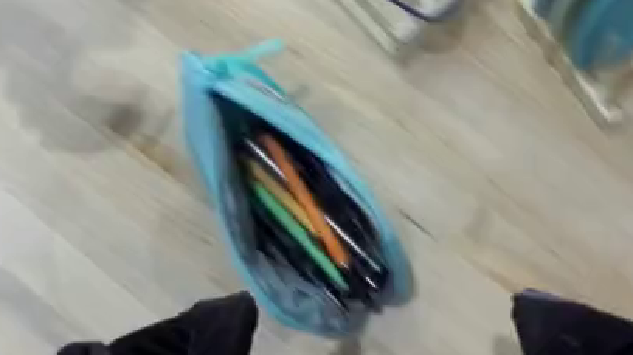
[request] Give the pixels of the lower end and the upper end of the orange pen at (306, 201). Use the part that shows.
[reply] (345, 267) and (266, 132)
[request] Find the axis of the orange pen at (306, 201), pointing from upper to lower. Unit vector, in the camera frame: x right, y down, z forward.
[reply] x=0.48, y=0.81, z=-0.33
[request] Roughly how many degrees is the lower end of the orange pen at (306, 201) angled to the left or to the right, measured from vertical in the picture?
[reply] to the right by 31°
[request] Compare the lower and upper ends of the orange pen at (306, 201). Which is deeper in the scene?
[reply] the upper end
